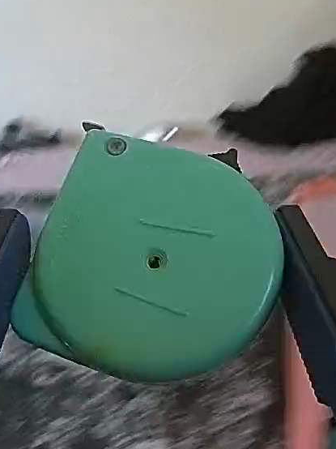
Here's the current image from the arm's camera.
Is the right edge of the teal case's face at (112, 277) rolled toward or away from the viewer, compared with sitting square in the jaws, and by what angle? 4 deg toward
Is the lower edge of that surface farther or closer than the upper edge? Closer
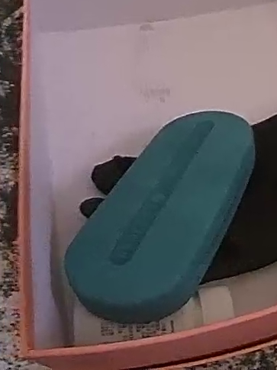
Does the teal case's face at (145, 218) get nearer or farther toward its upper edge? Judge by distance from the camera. Farther
